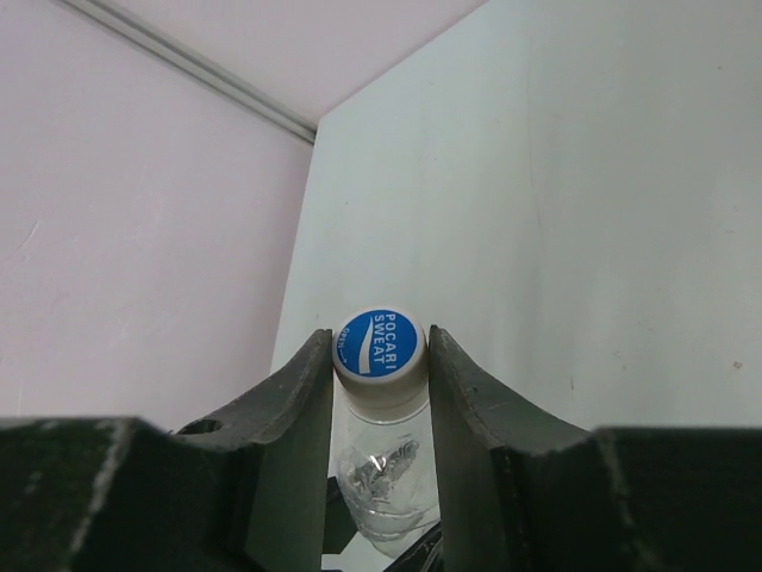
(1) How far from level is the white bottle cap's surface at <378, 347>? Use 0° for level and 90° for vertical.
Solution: 43°.
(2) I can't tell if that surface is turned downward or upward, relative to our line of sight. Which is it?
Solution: Up.
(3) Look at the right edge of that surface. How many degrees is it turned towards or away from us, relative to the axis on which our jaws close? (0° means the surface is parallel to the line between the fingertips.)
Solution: 5° towards.
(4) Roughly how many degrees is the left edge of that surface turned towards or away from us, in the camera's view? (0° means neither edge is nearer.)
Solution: 8° away.
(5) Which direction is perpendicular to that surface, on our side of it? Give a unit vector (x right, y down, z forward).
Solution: [-0.11, -0.61, -0.78]
